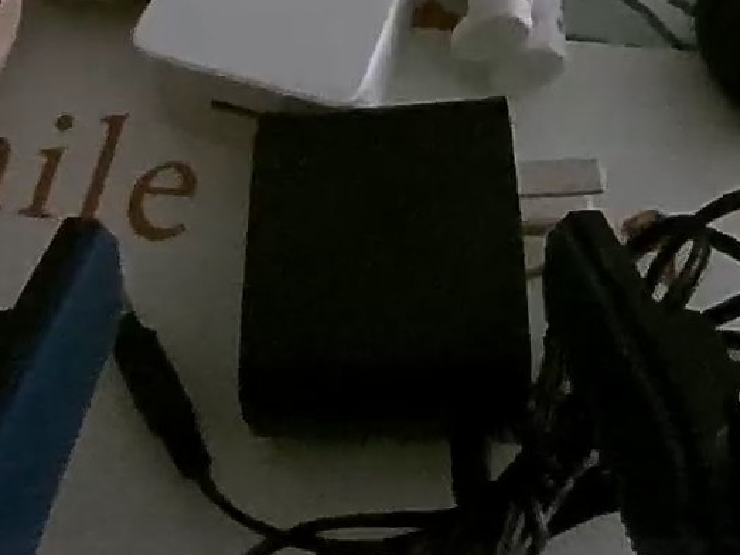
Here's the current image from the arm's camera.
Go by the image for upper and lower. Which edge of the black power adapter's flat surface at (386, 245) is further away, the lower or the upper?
The upper edge.
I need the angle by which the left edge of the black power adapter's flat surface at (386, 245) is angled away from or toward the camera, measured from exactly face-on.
6 deg away from the camera.
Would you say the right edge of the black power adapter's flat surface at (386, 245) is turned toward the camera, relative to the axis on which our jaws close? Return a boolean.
True
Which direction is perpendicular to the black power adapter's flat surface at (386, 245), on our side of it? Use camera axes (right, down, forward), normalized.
[-0.11, -0.36, -0.93]
